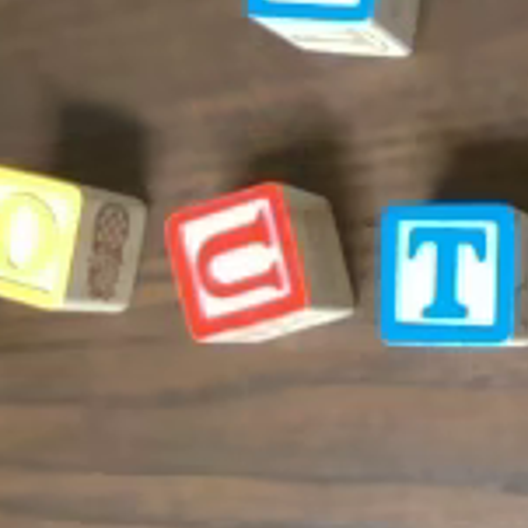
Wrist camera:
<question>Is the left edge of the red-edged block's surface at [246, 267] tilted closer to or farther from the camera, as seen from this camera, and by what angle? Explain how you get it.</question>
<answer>Normal (right, down, forward): [-0.43, -0.07, -0.90]
Result: Farther from the camera by 26°</answer>
